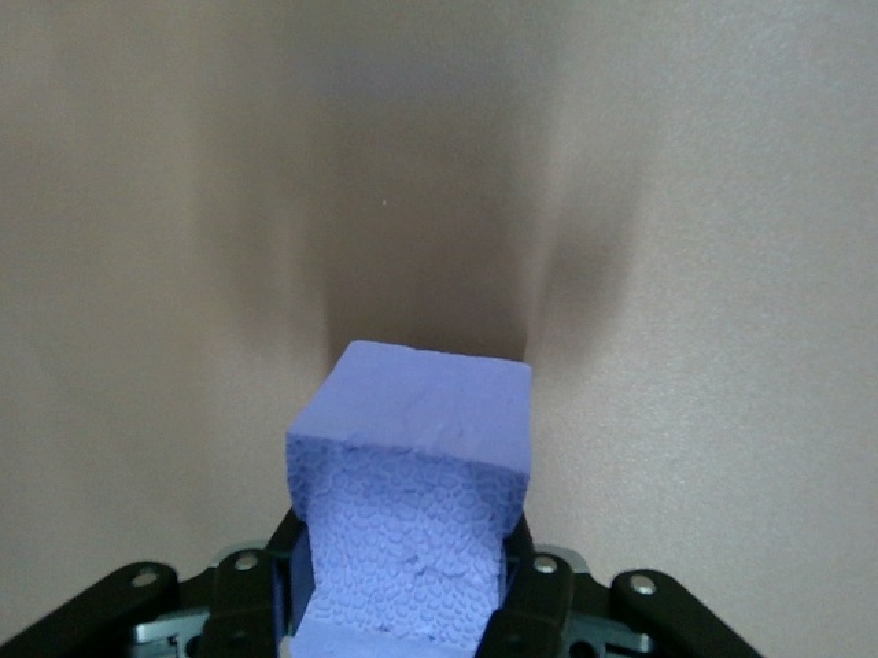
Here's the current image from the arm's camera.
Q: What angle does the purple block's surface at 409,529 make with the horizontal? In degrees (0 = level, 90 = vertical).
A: 4°
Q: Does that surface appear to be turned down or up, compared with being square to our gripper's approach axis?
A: down
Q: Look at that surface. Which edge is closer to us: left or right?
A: right
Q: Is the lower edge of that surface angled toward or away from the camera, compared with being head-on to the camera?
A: away
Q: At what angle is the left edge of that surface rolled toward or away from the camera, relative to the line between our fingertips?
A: 9° away
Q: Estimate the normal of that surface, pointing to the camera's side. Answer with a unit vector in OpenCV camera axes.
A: x=-0.16, y=0.29, z=-0.95
